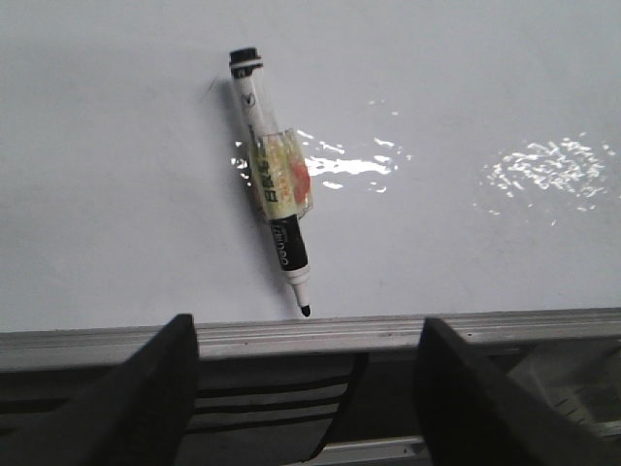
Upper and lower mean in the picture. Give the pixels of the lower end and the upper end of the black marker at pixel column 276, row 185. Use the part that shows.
column 307, row 316 and column 244, row 48
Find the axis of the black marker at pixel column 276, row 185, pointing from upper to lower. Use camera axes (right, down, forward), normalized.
x=0.20, y=0.92, z=0.32
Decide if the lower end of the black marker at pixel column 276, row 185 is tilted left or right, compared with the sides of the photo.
Right
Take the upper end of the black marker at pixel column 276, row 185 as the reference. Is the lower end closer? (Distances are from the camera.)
No
